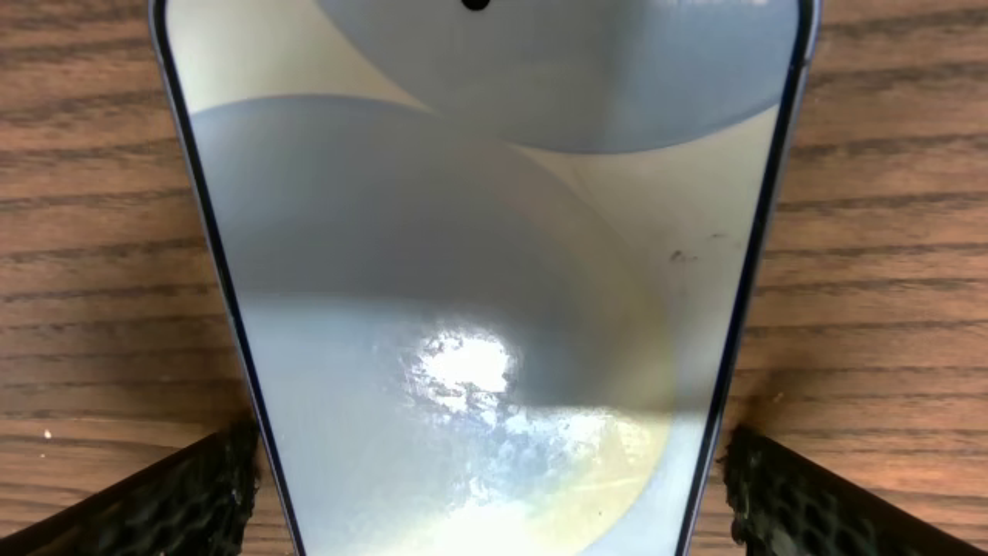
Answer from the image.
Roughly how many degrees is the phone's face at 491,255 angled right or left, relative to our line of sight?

1° left

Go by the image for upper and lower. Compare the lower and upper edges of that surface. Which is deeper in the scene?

lower

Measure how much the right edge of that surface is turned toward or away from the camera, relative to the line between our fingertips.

1° toward

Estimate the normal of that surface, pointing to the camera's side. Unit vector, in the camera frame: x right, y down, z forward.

(-0.02, 0.43, -0.90)

